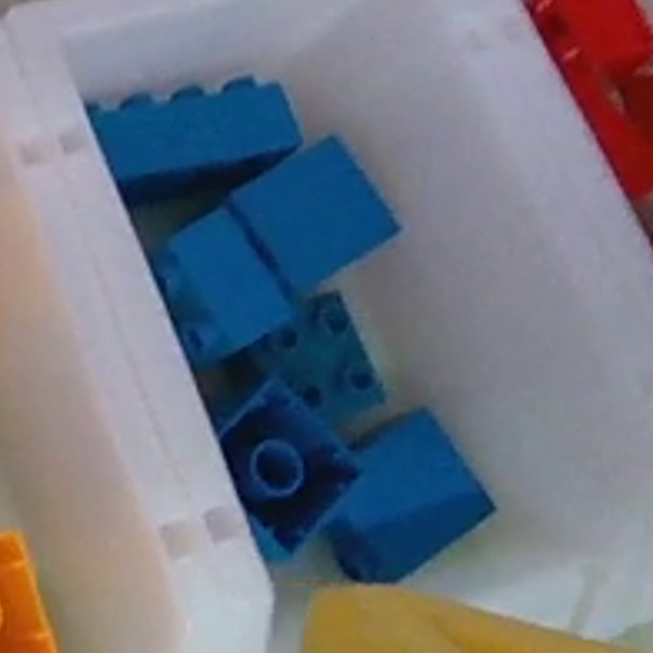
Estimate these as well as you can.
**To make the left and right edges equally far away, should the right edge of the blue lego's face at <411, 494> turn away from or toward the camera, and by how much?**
turn it 33° toward the camera

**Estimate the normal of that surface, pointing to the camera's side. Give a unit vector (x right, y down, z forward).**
[0.50, -0.21, -0.84]

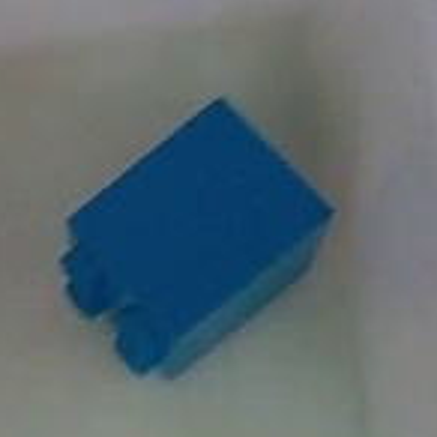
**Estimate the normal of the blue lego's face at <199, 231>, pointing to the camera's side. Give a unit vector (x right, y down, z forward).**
[0.08, -0.33, -0.94]

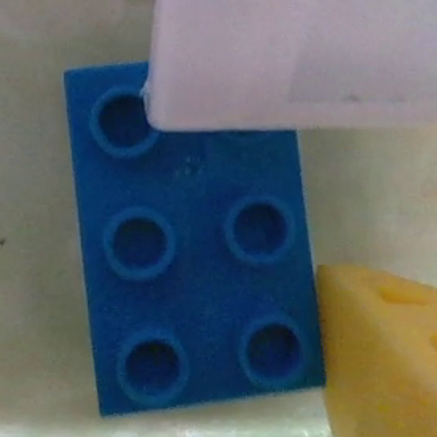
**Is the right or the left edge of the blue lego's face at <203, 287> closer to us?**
left

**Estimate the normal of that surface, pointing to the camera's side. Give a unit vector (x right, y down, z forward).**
[0.18, 0.18, -0.97]

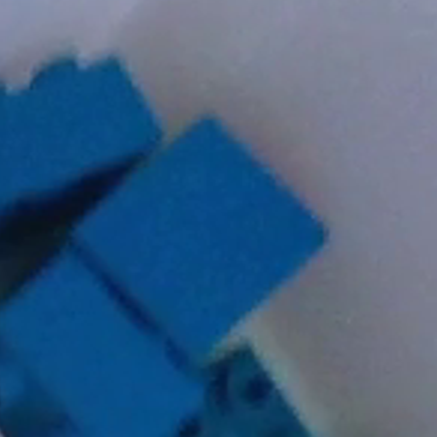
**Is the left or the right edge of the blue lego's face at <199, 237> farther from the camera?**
right

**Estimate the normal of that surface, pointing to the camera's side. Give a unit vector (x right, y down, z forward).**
[0.48, -0.39, -0.79]

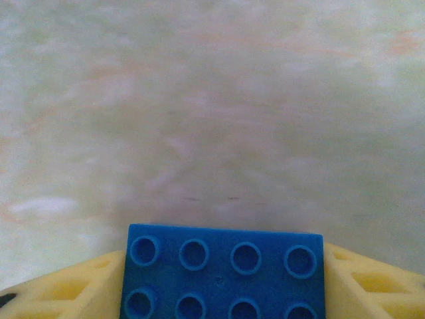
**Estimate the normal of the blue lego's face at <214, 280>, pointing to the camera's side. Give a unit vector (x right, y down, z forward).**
[-0.08, -0.23, -0.97]

